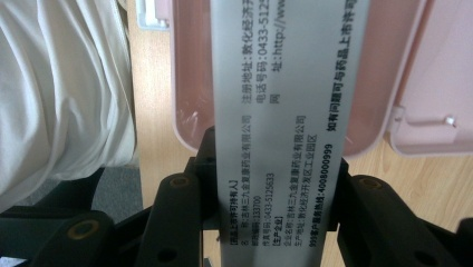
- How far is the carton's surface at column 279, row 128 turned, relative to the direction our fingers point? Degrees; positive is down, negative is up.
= 6
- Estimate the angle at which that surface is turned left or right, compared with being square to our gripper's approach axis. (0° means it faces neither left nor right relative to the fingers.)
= 2 degrees left.
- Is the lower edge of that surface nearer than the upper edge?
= Nope.
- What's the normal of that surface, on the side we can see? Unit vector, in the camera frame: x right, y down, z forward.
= [-0.03, 0.40, -0.92]
